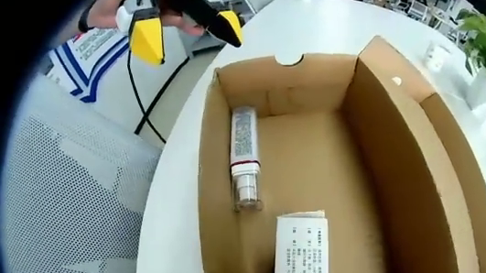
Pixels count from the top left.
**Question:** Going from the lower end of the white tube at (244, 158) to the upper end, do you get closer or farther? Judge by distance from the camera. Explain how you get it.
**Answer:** Ends: upper (243, 106); lower (247, 210)
Axis, lower to upper (right, down, forward): x=-0.04, y=-0.83, z=0.56
Result: Farther

